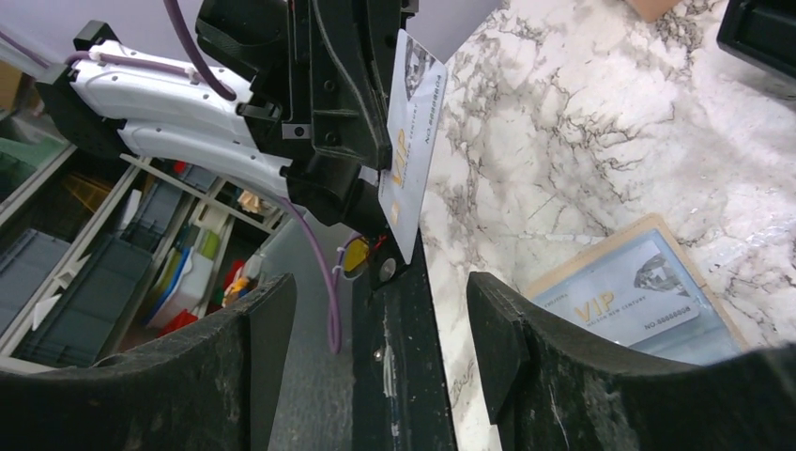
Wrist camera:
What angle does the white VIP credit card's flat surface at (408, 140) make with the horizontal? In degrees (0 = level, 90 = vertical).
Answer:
34°
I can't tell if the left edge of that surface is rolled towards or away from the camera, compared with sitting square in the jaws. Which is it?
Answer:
away
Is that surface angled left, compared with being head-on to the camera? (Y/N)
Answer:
Y
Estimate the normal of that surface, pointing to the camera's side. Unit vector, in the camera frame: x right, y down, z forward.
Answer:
(-0.95, 0.06, -0.30)
